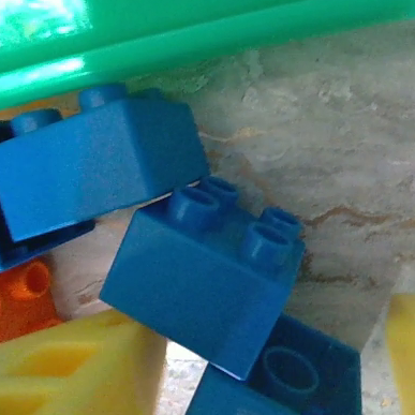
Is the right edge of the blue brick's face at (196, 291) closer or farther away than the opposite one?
closer
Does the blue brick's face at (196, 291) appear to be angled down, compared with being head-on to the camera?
yes
